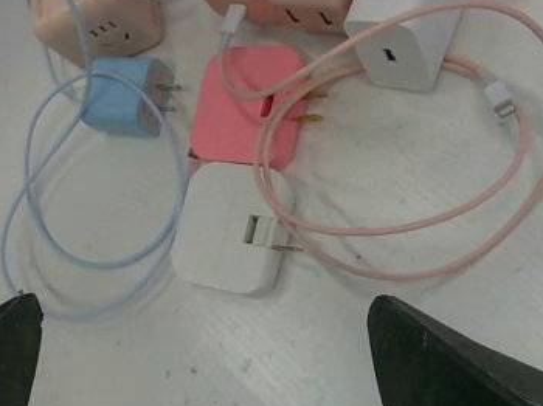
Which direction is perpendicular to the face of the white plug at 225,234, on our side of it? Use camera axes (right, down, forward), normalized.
(-0.34, -0.27, -0.90)
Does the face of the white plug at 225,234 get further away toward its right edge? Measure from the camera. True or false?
False.
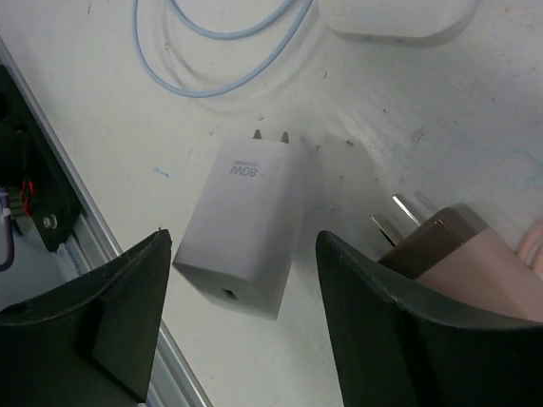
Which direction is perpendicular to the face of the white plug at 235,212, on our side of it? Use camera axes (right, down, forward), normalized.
(-0.27, -0.44, -0.86)
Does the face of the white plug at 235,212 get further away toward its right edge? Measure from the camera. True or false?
False.
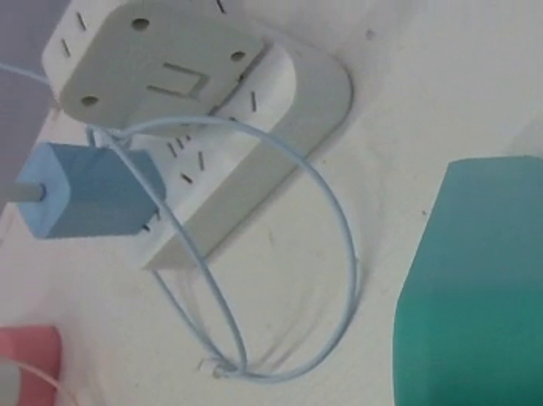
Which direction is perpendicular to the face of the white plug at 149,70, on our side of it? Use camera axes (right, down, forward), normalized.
(0.32, 0.83, -0.46)
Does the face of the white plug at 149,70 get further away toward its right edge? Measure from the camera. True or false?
True.
